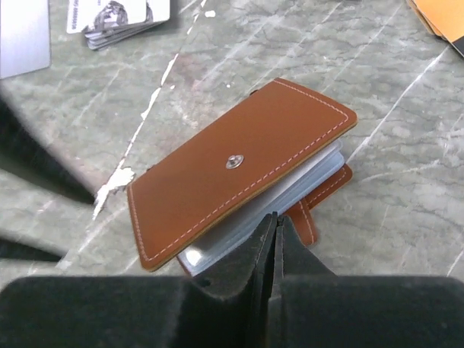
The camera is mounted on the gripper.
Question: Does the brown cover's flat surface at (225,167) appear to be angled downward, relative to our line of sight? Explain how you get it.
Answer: Normal (right, down, forward): [-0.46, -0.68, -0.57]
Result: No.

